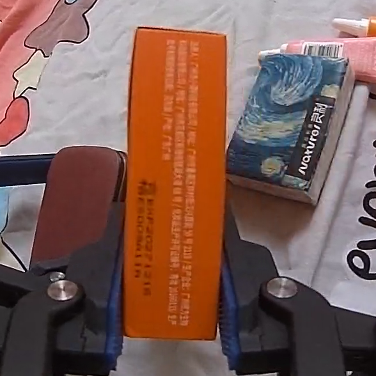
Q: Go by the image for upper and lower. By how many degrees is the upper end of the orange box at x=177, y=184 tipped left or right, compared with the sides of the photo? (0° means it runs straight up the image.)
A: 3° right
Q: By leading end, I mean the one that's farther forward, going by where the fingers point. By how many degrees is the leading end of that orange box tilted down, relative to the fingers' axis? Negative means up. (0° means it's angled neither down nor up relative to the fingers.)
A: -66
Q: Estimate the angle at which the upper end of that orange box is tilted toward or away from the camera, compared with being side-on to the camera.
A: 1° toward the camera
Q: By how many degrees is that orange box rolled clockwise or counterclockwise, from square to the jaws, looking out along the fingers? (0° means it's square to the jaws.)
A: 4° clockwise
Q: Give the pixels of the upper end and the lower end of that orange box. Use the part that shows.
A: x=186, y=29 and x=167, y=339
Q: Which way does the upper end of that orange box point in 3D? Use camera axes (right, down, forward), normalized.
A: [0.06, -1.00, -0.03]
